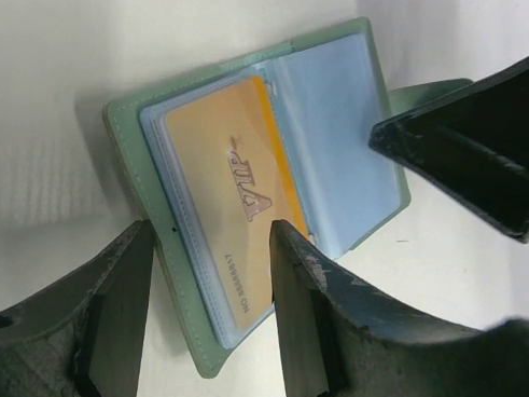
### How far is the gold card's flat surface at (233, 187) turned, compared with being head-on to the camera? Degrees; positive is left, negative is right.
-41

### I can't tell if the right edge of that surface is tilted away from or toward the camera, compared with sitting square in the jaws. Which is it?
Away

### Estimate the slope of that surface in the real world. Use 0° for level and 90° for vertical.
3°

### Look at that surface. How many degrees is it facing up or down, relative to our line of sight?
Up by 1°

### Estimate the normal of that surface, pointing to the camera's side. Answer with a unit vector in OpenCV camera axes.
(0.70, 0.00, -0.71)

